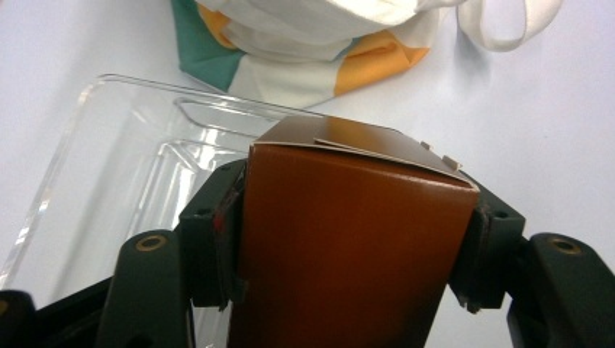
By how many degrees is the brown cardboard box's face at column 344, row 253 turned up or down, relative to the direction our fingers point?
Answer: Up by 4 deg.
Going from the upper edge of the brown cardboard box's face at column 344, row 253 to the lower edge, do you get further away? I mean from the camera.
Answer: Yes.
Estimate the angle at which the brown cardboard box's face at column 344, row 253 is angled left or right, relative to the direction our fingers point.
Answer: Left by 3 deg.
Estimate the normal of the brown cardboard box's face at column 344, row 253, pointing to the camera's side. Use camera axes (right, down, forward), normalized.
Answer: [-0.05, 0.24, -0.97]
